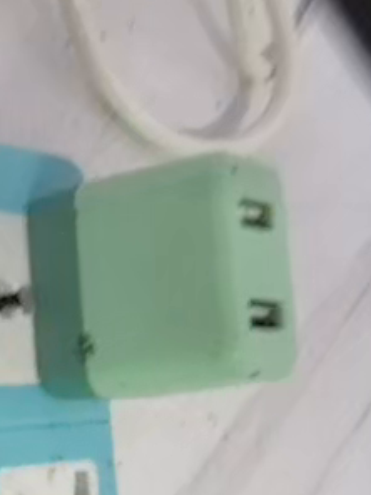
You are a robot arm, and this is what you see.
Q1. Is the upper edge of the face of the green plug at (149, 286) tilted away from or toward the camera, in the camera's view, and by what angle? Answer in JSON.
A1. {"direction": "away", "degrees": 1}

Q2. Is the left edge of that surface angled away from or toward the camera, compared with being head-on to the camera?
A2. away

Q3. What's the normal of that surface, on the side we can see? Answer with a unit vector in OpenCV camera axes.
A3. [-0.50, -0.04, -0.87]

